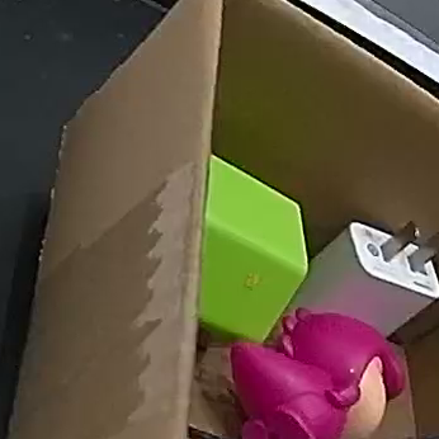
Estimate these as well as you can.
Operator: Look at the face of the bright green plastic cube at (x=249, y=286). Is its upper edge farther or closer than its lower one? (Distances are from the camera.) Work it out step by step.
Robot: Normal (right, down, forward): x=0.36, y=0.36, z=-0.86
Result: Closer.
